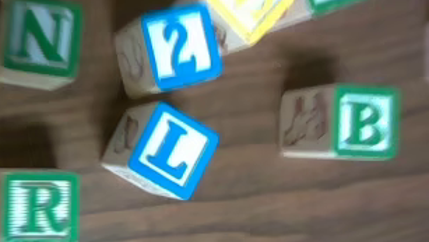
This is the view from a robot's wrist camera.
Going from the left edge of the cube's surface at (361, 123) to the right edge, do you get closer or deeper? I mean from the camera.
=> deeper
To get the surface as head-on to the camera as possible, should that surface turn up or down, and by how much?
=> turn it 2 degrees down
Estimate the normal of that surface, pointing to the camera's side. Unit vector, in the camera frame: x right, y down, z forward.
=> x=0.53, y=-0.04, z=-0.84
